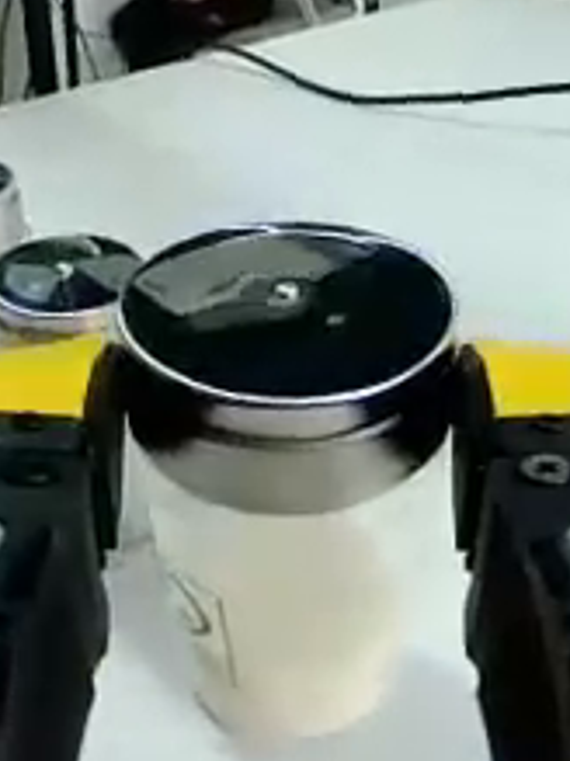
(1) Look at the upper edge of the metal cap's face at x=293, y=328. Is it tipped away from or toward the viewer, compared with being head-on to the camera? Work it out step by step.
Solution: Normal (right, down, forward): (-0.01, -0.78, -0.62)
Result: away from the viewer
